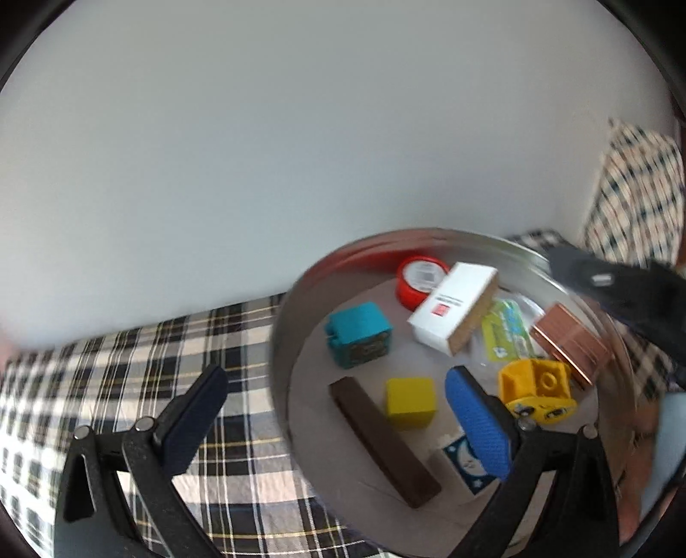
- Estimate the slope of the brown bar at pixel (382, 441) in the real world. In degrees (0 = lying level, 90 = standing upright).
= 1°
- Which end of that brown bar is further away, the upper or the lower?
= Upper
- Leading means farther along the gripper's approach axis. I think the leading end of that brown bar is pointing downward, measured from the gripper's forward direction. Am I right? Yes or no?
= No
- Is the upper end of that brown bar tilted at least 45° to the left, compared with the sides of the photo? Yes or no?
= No
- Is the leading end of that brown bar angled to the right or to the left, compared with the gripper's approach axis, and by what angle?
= 29° left
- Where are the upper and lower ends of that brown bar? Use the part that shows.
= (338, 379) and (427, 501)
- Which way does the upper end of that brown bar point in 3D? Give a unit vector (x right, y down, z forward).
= (-0.48, -0.48, 0.73)
